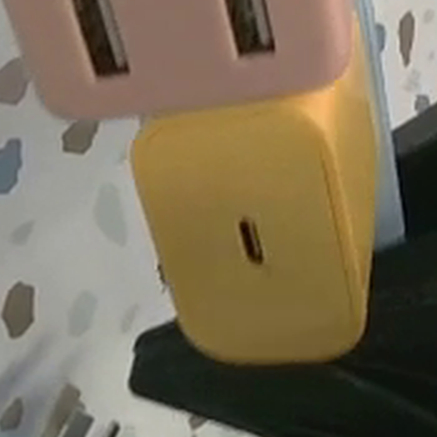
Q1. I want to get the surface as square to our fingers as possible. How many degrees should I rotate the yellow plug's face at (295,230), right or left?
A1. Turn it 5° right

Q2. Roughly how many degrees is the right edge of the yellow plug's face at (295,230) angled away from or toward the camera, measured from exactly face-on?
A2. 4° toward

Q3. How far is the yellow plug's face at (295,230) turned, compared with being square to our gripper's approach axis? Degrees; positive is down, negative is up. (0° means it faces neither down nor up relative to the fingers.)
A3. -14

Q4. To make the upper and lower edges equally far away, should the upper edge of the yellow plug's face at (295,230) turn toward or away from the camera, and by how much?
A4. Turn it 40° away from the camera

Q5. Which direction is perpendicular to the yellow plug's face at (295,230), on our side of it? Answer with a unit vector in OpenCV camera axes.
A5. x=-0.11, y=0.64, z=-0.76

